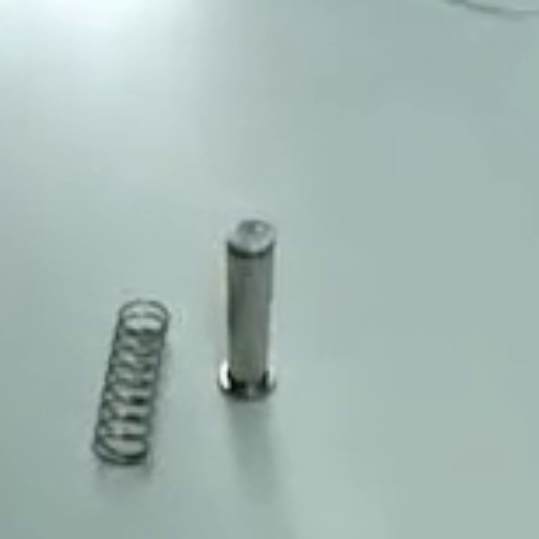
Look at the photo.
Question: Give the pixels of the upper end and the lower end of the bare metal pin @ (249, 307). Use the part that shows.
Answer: (252, 218) and (248, 397)

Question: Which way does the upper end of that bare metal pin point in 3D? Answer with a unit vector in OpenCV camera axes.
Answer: x=0.03, y=-0.72, z=-0.69

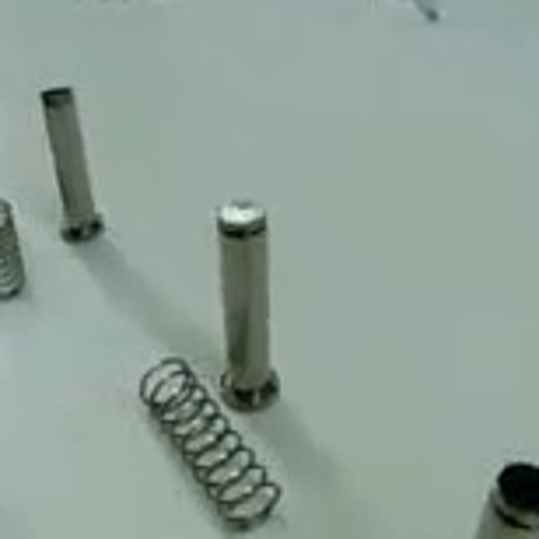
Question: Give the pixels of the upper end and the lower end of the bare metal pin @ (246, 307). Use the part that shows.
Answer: (241, 204) and (250, 410)

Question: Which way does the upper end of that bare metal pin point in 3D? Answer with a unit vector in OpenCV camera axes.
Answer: x=-0.01, y=-0.80, z=-0.59

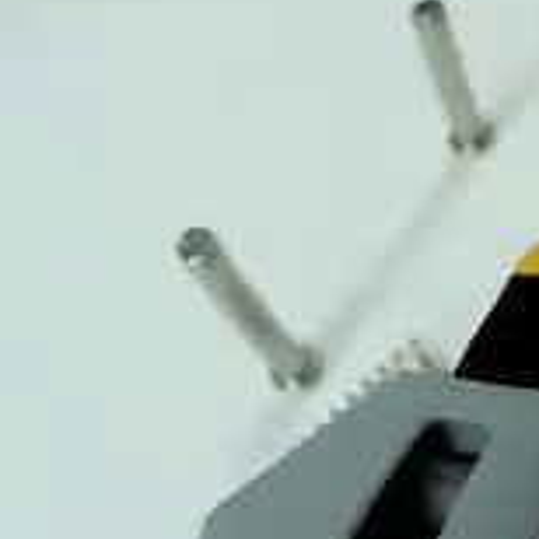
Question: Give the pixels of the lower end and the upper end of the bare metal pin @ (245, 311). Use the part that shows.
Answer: (310, 386) and (186, 232)

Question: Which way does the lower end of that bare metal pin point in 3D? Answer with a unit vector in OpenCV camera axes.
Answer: x=0.39, y=0.59, z=0.70

